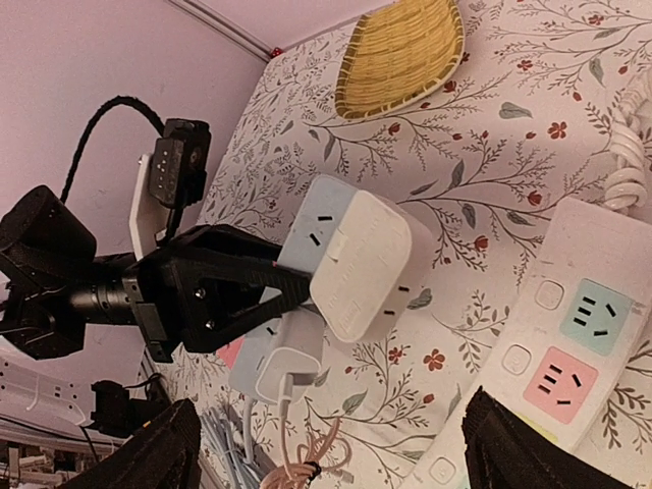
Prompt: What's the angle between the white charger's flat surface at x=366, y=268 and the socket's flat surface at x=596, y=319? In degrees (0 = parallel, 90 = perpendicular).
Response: 8 deg

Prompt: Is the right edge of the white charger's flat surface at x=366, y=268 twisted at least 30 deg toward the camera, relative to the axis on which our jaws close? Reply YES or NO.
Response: YES

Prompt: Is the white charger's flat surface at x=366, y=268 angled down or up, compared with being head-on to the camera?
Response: up

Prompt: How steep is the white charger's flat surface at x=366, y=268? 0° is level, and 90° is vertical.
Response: 9 deg

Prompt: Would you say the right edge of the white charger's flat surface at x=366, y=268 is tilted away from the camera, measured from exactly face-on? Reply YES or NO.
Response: NO

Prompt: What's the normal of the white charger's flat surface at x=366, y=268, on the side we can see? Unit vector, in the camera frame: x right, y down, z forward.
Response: x=-0.79, y=-0.20, z=-0.58

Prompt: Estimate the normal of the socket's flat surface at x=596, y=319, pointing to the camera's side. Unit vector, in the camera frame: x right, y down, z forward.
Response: x=-0.71, y=-0.30, z=-0.64

